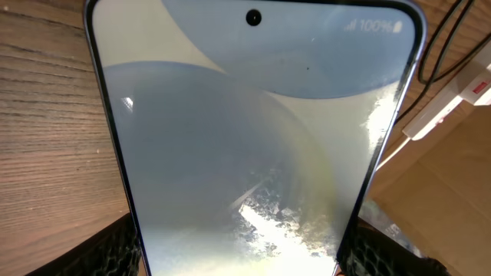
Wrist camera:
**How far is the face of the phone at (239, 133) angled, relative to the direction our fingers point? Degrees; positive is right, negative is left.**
-1

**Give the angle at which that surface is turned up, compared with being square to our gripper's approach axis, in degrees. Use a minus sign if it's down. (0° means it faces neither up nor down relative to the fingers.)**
-1

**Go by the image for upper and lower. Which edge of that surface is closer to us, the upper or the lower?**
the upper edge

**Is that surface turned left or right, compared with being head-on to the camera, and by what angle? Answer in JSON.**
{"direction": "left", "degrees": 2}

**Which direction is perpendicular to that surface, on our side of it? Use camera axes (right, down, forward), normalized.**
x=-0.02, y=0.46, z=-0.89

